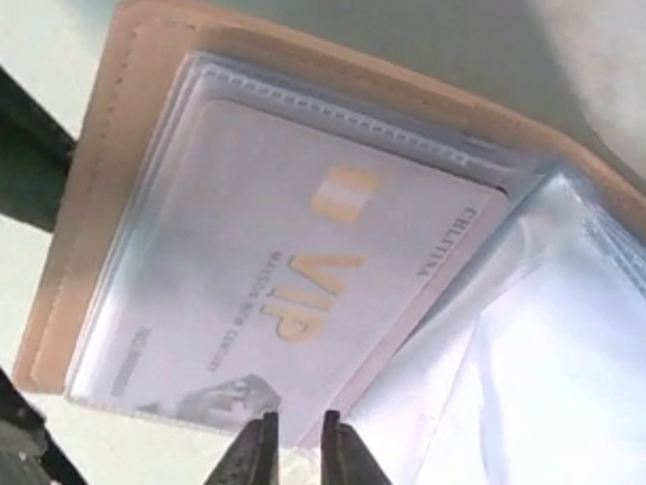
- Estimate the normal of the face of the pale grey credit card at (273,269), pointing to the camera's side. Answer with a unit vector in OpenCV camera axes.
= (0.04, 0.69, -0.73)
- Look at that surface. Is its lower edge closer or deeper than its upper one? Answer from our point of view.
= Deeper.
